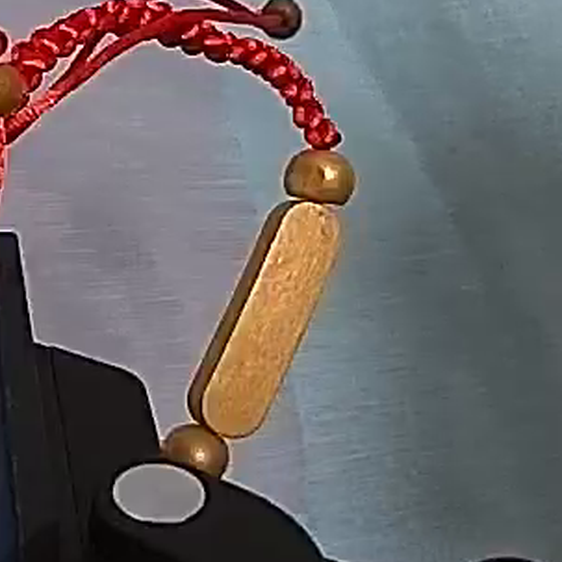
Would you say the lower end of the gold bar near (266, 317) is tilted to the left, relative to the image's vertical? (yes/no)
yes
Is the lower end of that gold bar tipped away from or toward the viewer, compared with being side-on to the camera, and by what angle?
toward by 5 deg
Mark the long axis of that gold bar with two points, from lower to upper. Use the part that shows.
(217, 434) and (312, 199)
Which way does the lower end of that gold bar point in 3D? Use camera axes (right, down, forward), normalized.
x=-0.36, y=0.92, z=-0.13
